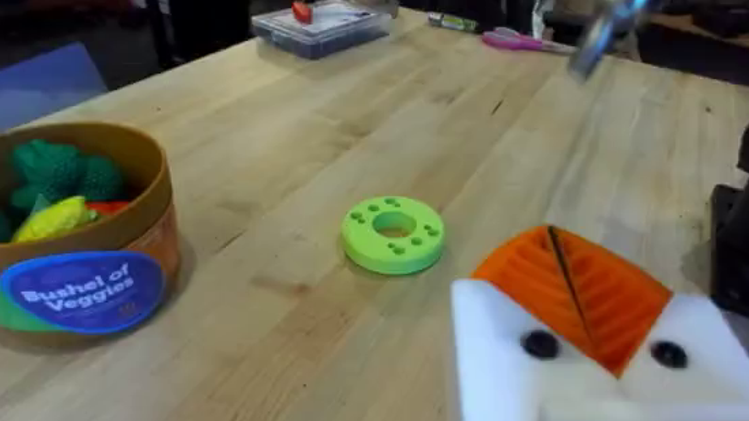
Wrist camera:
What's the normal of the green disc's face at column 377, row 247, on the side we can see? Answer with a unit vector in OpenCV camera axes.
x=0.02, y=-0.80, z=-0.61
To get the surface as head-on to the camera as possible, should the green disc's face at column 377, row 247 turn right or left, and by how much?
turn it 2 deg left
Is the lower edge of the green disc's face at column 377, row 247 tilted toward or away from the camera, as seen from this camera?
toward
